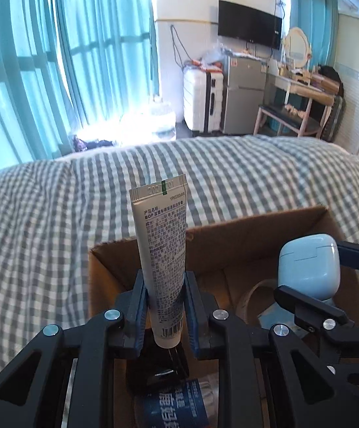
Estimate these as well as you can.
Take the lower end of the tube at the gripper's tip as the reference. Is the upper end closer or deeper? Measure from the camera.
closer
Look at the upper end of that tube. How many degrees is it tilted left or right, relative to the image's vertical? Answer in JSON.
{"direction": "left", "degrees": 2}
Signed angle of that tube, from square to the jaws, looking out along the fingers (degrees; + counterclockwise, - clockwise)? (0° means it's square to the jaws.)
2
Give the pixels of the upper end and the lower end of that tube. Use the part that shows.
(160, 175) and (166, 348)
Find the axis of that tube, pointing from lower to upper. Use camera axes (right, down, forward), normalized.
[0.00, -0.95, -0.33]
